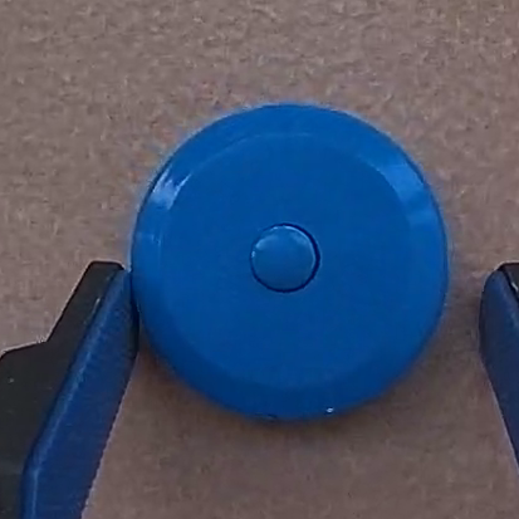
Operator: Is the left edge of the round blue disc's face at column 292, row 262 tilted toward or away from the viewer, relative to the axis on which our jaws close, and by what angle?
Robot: 3° away from the viewer.
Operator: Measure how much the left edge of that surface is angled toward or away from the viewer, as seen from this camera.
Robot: 4° away from the viewer.
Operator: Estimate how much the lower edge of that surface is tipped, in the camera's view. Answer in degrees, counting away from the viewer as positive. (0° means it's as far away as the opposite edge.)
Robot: -2
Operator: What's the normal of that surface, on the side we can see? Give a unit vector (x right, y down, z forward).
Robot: (-0.11, -0.04, -0.99)
